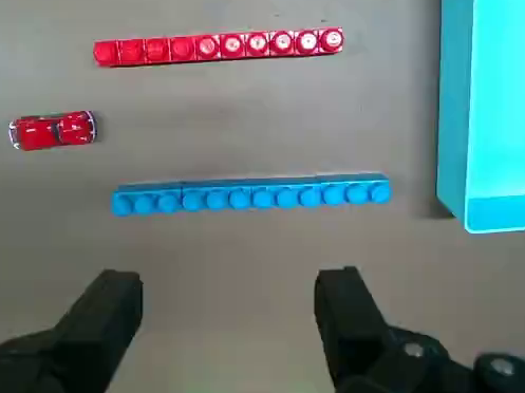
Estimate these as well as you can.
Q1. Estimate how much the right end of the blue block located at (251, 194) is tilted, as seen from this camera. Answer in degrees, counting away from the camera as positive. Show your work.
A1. Ends: right (390, 189); left (112, 200)
Axis, left to right (right, down, forward): [1.00, -0.04, 0.05]
Result: 2

